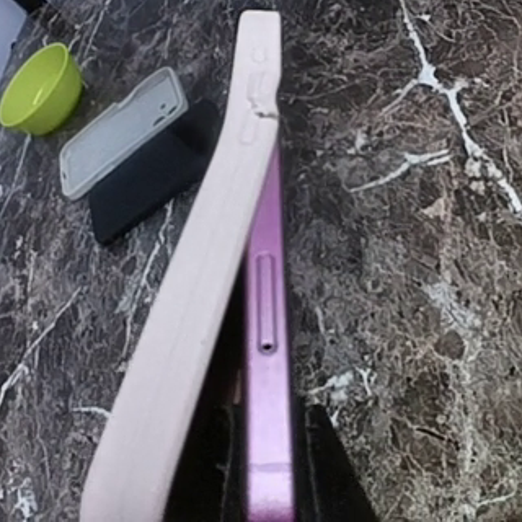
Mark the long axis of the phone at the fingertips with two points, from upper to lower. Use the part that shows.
(267, 149) and (269, 521)
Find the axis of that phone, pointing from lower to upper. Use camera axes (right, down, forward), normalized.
(0.00, -0.80, 0.60)
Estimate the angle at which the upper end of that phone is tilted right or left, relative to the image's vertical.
0 degrees.
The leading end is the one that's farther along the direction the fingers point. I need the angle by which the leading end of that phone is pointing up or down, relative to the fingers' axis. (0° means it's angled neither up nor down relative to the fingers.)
16 degrees up.
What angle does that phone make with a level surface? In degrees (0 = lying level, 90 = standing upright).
11 degrees.
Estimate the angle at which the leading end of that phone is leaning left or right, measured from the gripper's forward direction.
0 degrees.
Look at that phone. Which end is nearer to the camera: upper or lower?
Lower.
